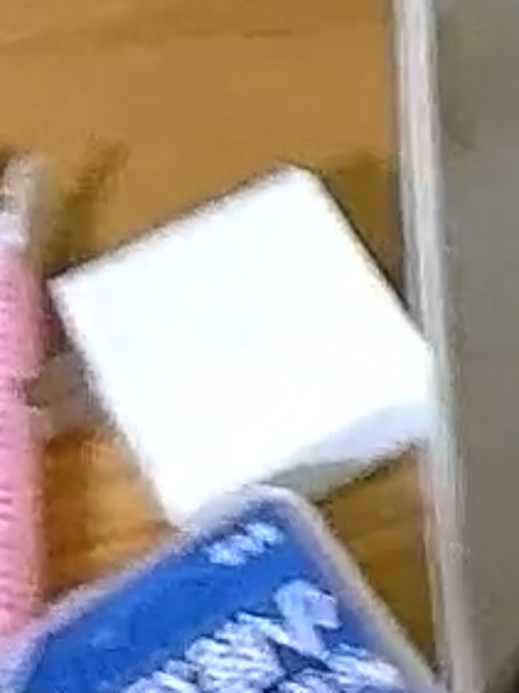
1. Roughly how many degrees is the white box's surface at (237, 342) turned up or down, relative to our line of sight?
up by 30°
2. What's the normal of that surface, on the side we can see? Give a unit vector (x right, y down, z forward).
x=-0.08, y=-0.49, z=-0.87
